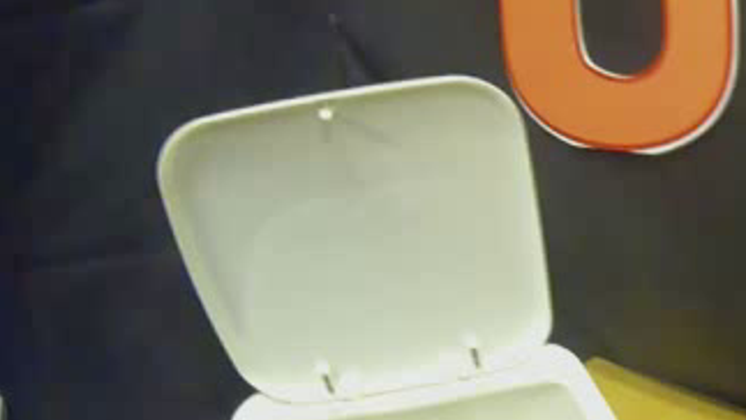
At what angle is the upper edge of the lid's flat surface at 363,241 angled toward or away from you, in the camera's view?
toward by 23 degrees
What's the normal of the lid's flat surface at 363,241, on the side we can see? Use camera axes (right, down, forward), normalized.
[0.00, 0.35, -0.94]
